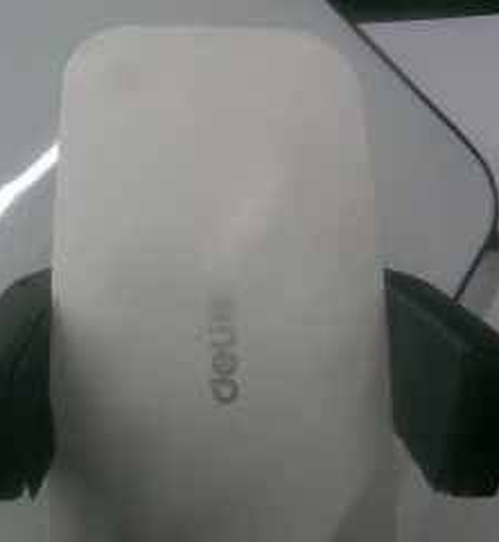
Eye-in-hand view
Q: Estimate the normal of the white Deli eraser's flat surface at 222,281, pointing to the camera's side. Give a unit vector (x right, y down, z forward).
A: [0.17, -0.23, -0.96]
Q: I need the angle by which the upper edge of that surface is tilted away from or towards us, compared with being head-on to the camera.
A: away from us by 12°
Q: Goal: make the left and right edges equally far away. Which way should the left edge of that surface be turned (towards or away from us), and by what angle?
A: turn it away from us by 7°
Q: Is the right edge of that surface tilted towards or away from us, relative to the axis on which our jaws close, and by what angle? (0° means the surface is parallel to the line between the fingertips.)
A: 0°
